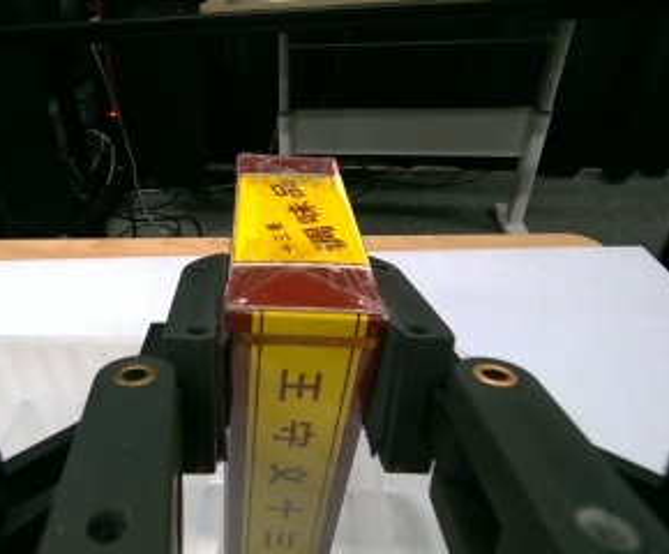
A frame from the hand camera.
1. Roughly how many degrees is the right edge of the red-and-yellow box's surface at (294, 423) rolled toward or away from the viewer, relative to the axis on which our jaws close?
1 deg toward the viewer.
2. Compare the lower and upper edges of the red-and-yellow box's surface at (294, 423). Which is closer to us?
The upper edge.
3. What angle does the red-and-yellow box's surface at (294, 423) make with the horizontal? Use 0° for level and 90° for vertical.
86 deg.
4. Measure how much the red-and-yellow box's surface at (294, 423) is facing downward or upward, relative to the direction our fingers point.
13 deg downward.
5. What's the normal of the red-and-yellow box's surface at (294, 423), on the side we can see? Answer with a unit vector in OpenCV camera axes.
x=0.14, y=0.52, z=-0.84
